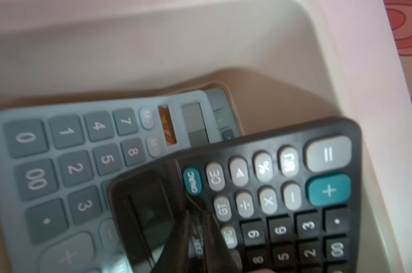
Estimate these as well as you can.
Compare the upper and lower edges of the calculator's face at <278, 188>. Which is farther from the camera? lower
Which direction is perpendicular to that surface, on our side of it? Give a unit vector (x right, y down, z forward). (0.02, 0.19, -0.98)
